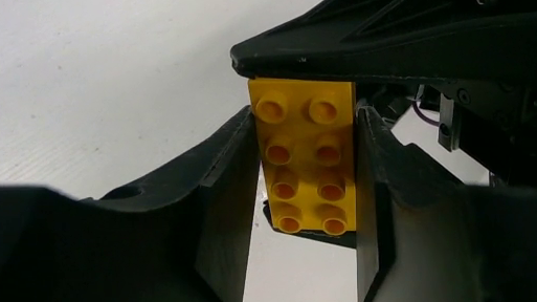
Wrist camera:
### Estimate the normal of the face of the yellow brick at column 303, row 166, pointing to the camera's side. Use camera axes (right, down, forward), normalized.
(-0.20, 0.57, -0.80)

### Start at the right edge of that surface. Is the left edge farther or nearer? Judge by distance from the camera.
farther

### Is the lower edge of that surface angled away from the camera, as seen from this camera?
yes

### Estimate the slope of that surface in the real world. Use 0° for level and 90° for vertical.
51 degrees

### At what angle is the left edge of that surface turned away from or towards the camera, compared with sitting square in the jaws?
away by 6 degrees

